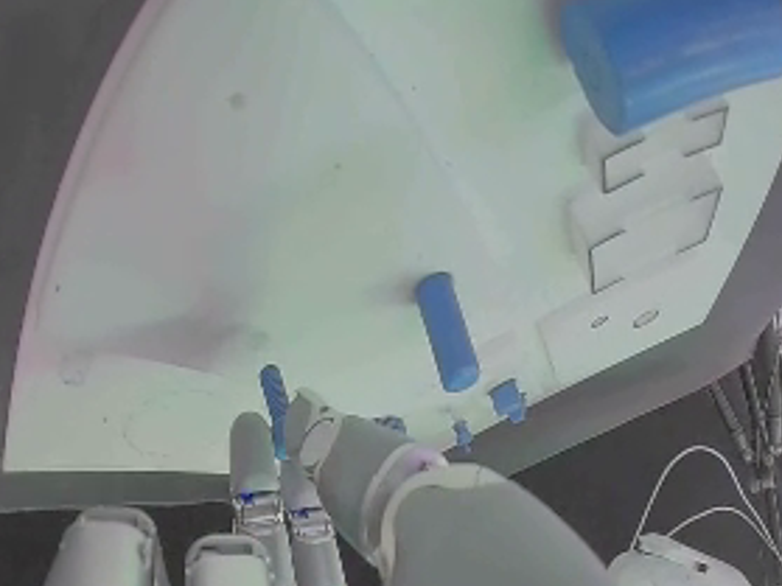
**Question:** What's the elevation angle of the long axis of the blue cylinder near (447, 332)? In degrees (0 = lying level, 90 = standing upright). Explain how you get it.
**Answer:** Ends: upper (428, 275); lower (465, 389)
Axis, lower to upper (right, down, forward): [-0.28, -0.76, 0.59]
Up: [0.27, 0.79, -0.54]
Result: 86 deg

